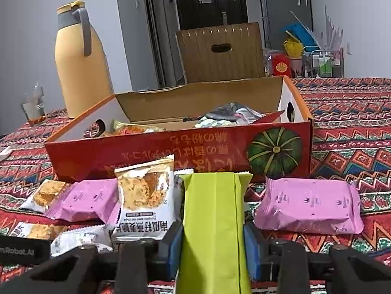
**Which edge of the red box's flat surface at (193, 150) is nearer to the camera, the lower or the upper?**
the upper edge

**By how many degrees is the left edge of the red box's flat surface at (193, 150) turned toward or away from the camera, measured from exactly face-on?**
away from the camera by 11°

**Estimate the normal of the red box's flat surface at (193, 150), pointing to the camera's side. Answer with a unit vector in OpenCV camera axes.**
(-0.17, 0.46, -0.87)

